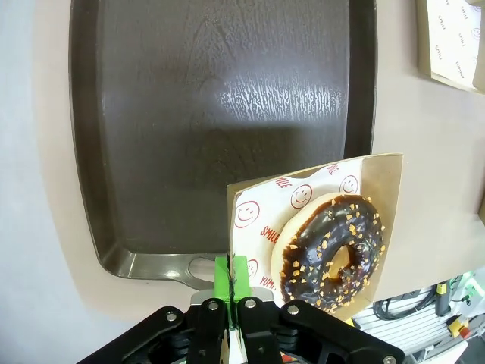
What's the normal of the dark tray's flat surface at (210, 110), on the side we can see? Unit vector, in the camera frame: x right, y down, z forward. [0.11, 0.33, -0.94]
